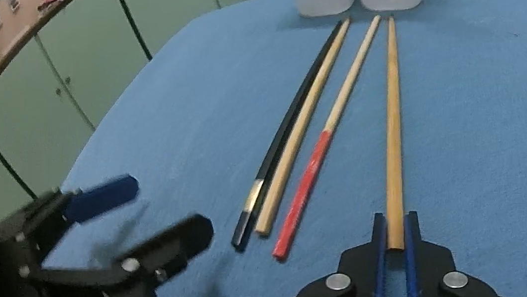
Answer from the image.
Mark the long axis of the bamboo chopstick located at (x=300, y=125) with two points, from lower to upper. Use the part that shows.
(x=260, y=235) and (x=350, y=18)
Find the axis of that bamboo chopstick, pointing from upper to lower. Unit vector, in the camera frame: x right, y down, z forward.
[-0.36, 0.75, -0.55]
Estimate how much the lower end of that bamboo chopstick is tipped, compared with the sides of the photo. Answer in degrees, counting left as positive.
23
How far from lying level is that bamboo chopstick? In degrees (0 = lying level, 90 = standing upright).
0°.
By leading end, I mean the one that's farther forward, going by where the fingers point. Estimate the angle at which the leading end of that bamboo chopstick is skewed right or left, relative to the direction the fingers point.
Right by 6°.
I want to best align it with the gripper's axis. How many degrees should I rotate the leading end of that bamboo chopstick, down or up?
Turn it down by 33°.
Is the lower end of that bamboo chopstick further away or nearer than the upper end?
Nearer.
